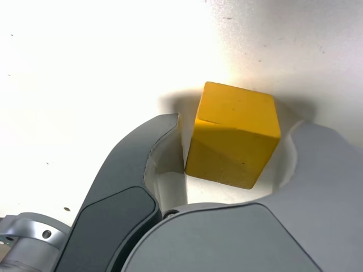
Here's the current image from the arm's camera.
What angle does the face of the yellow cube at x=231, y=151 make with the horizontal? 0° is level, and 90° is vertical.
3°
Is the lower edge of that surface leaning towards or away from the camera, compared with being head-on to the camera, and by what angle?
Away from the camera by 39°
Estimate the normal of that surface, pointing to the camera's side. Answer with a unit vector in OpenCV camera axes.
(-0.19, 0.58, -0.79)
